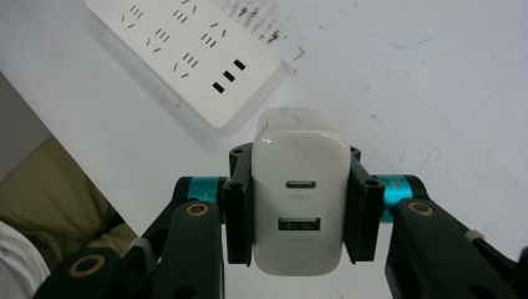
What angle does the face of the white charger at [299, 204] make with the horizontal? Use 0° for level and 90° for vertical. 26°.
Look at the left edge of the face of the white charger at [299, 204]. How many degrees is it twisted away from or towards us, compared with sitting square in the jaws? Away by 1°.
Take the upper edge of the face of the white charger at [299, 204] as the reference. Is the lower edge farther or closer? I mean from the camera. Farther.
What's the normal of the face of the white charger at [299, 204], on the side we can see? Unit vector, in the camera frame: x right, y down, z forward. (0.00, 0.27, -0.96)
